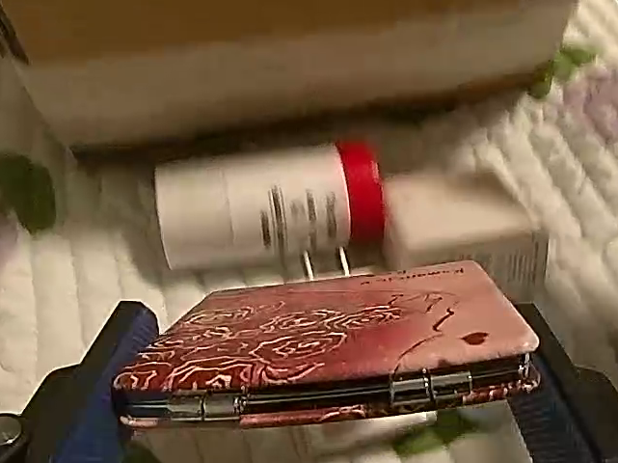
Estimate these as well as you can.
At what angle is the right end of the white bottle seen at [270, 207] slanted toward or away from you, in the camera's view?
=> 3° away from me
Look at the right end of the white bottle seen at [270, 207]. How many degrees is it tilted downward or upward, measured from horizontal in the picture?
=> 9° upward
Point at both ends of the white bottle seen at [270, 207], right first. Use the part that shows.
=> [382, 188] and [158, 224]
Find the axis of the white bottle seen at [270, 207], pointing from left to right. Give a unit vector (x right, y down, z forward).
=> [0.98, -0.16, 0.11]
